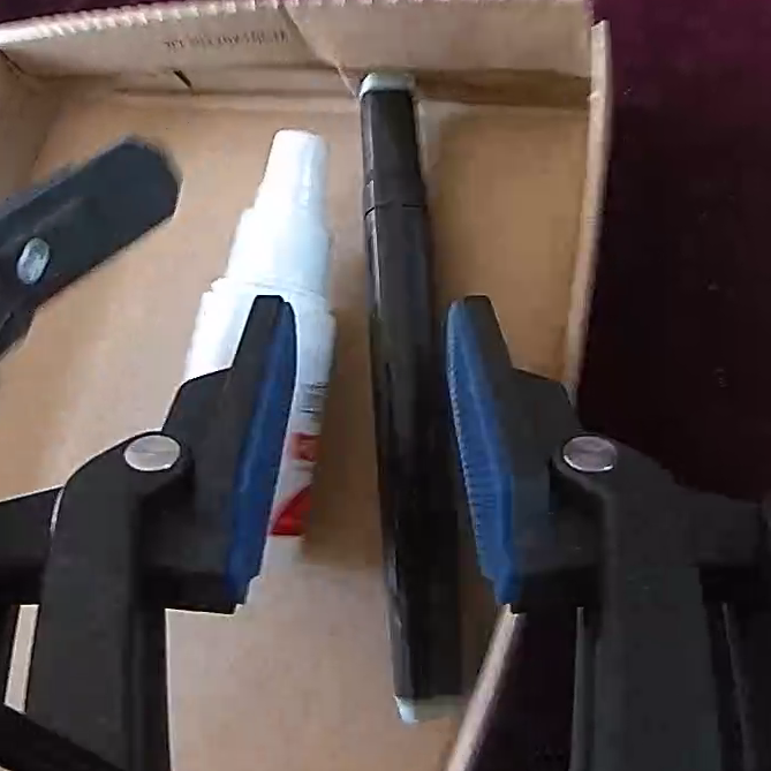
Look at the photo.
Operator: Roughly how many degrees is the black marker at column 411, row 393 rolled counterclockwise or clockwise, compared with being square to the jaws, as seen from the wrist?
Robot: CCW by 4 degrees.
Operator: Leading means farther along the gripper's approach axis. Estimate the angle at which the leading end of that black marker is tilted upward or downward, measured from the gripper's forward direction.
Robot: Up by 49 degrees.
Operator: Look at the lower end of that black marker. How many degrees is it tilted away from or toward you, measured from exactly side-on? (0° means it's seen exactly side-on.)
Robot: Toward by 8 degrees.
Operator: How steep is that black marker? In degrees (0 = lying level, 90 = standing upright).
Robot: 2 degrees.
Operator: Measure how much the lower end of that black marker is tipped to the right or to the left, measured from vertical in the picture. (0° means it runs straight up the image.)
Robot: Right by 4 degrees.
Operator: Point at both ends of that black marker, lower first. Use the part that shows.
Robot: column 431, row 707 and column 386, row 74
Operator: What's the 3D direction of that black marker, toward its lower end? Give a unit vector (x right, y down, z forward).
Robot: [0.06, 0.99, -0.12]
